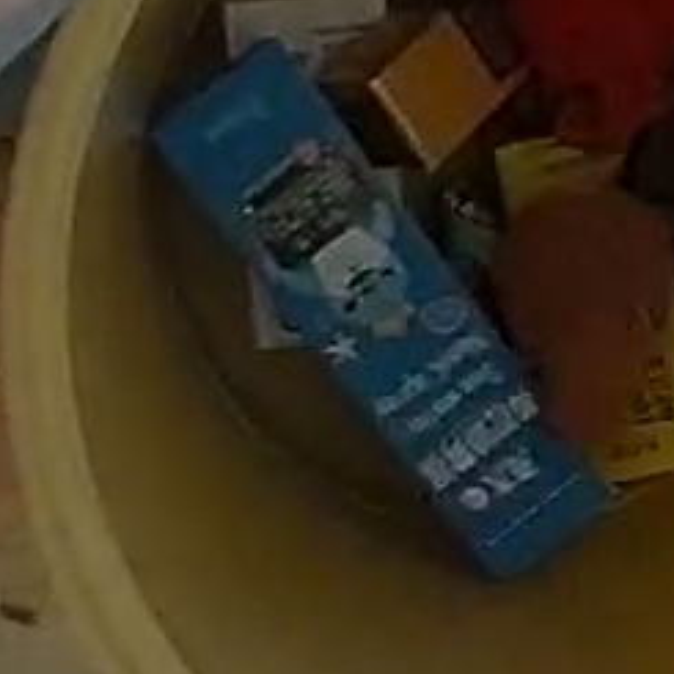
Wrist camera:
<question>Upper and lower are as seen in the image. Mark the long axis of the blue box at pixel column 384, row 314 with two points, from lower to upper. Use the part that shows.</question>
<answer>column 561, row 547 and column 212, row 77</answer>
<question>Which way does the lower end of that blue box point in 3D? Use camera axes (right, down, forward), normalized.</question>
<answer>x=0.59, y=0.78, z=0.21</answer>
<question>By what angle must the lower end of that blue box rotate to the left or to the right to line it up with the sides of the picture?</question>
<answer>turn it 37° to the left</answer>
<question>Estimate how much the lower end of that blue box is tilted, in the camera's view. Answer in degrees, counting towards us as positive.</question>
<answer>-13</answer>
